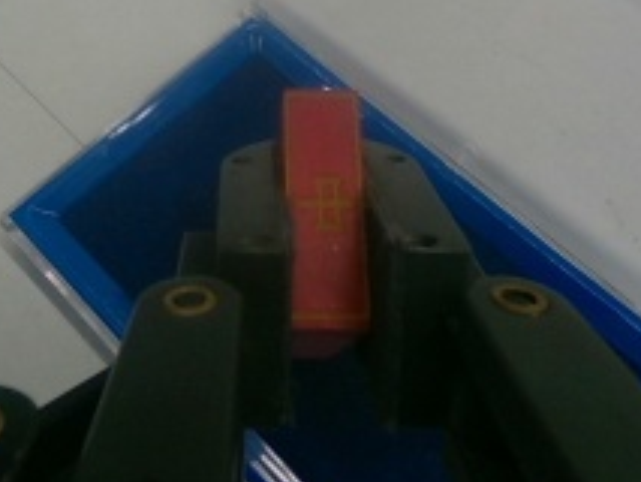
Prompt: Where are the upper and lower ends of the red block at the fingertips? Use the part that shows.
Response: (317, 90) and (335, 356)

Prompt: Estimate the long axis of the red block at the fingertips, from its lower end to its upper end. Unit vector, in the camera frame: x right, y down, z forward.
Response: (-0.06, -0.96, 0.28)

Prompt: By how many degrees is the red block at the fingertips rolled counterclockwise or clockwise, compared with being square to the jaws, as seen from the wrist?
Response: 2° counterclockwise

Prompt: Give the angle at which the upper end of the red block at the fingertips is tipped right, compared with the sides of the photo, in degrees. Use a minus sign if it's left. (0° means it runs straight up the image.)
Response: -4

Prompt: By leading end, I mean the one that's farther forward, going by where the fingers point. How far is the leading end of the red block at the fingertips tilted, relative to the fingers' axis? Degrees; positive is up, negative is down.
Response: 48

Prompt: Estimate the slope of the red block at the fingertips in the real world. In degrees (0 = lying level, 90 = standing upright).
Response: 3°

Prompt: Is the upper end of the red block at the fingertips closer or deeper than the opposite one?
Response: deeper

